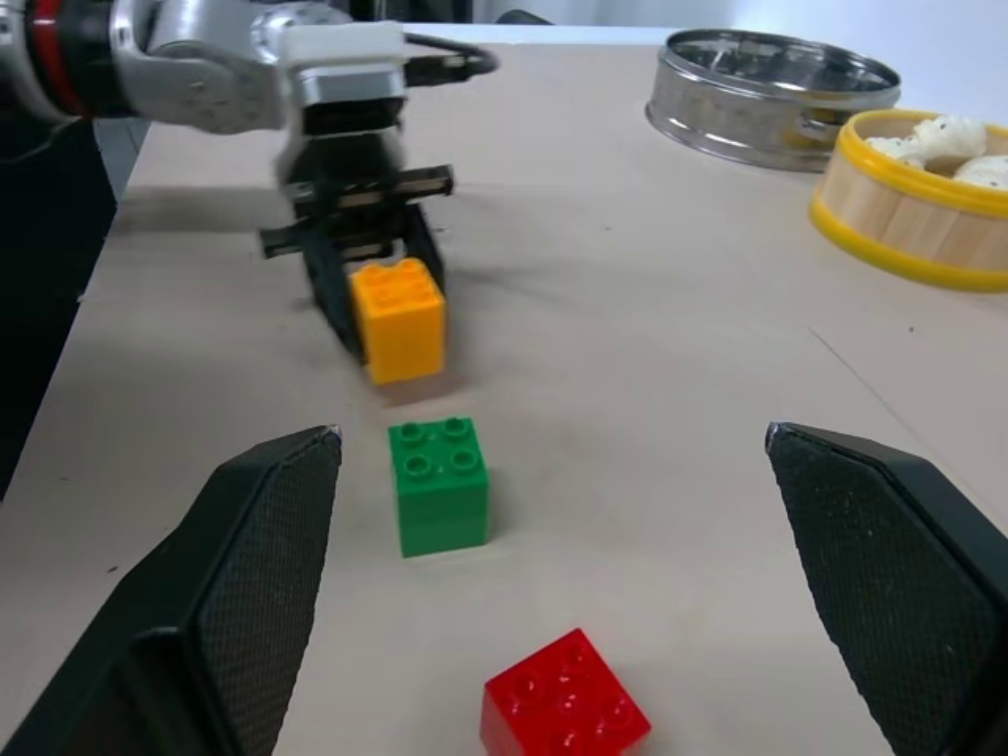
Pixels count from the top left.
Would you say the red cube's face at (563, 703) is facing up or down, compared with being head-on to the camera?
Up
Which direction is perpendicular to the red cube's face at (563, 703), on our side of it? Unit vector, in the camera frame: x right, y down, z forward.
[0.01, -0.77, -0.64]
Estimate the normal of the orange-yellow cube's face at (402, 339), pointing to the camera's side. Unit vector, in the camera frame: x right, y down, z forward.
[0.33, 0.67, -0.67]
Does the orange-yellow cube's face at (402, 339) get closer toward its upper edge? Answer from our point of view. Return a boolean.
True
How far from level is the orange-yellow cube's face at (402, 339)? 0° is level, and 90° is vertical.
87°
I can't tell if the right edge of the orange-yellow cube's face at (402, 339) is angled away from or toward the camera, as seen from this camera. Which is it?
Away
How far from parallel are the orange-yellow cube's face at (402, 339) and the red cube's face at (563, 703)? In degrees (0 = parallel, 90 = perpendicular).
85°
